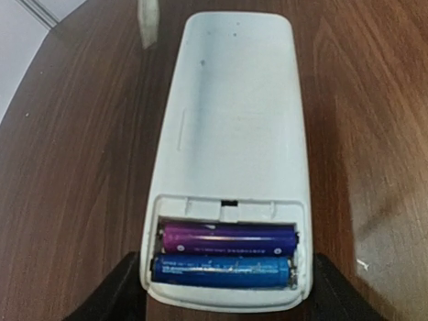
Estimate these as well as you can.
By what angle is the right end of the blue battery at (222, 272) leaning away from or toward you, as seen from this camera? 1 degree toward me.
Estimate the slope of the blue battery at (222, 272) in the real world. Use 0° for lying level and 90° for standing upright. 29 degrees.
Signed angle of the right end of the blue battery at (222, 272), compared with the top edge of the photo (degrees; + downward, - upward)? 2
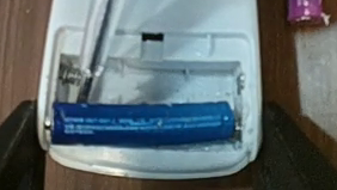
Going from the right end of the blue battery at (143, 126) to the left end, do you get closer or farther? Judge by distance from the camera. Closer.
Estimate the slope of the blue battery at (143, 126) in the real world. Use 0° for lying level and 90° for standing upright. 41 degrees.
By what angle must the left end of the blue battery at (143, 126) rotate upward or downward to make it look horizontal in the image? Turn it 1 degree upward.
